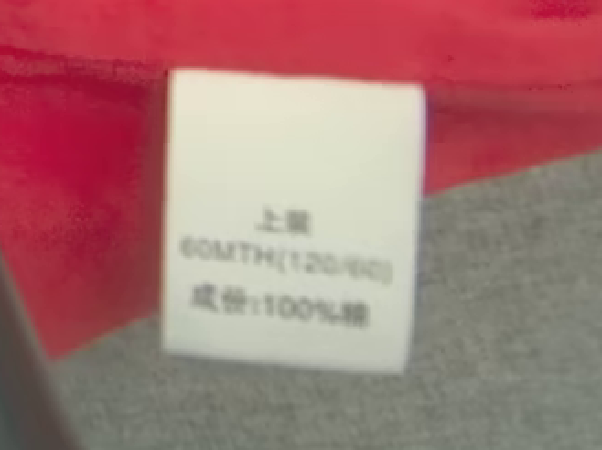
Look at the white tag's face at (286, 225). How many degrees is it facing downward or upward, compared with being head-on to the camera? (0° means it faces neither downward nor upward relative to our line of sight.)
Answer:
5 degrees downward
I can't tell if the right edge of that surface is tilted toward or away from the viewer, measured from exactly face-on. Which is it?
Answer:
away from the viewer
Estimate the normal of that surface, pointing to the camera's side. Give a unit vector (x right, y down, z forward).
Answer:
x=0.17, y=0.09, z=-0.98
